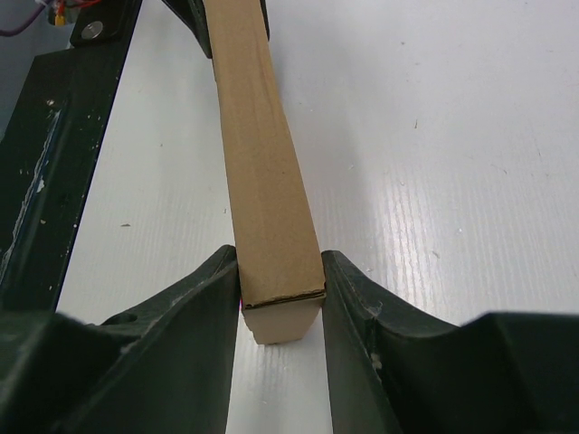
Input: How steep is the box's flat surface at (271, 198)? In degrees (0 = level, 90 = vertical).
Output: 13 degrees
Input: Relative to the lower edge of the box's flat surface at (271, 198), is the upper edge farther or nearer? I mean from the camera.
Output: farther
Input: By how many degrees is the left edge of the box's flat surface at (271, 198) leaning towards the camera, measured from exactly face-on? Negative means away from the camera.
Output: -3
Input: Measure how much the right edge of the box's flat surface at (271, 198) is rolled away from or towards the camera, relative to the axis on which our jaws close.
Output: towards by 1 degree
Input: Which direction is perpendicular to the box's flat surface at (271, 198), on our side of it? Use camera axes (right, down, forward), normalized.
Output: (0.00, -0.43, -0.90)
